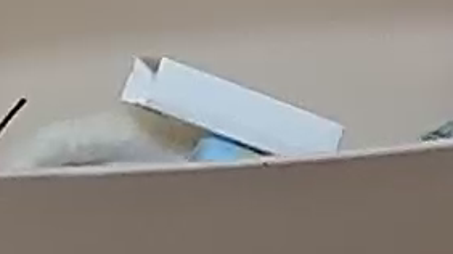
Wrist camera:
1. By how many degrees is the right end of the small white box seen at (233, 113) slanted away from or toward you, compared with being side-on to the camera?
2 deg away from me
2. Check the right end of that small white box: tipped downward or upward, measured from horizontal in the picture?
downward
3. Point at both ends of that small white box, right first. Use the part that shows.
(339, 151) and (127, 74)
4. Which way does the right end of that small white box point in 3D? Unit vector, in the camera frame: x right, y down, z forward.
(0.94, 0.34, 0.03)
